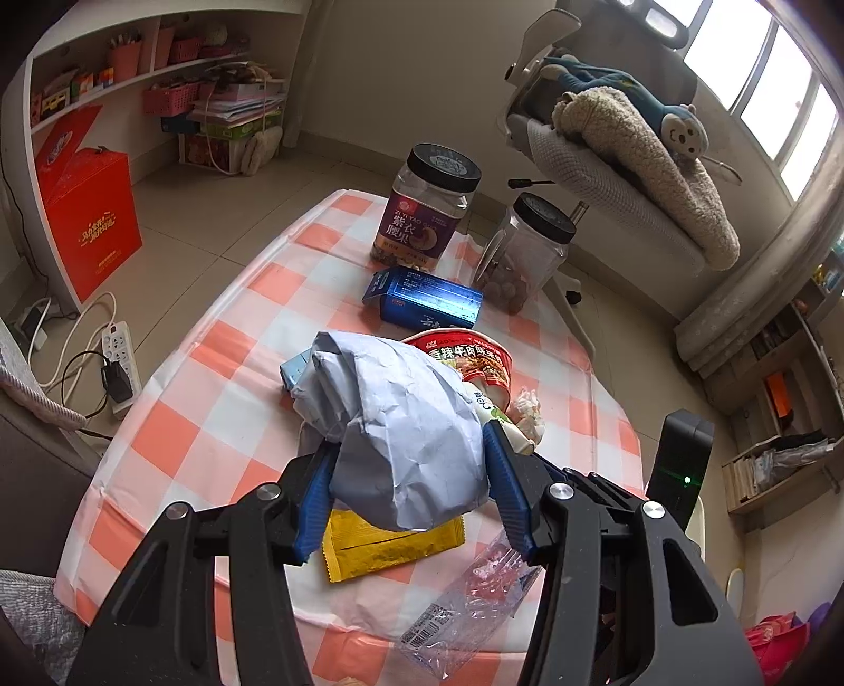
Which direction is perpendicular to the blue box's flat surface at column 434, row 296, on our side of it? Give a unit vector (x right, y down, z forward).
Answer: x=0.25, y=-0.56, z=-0.79
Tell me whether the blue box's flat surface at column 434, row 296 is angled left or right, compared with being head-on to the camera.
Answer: Right.
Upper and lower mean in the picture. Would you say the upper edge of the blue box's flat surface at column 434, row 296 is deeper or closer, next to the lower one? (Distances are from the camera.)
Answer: Deeper.
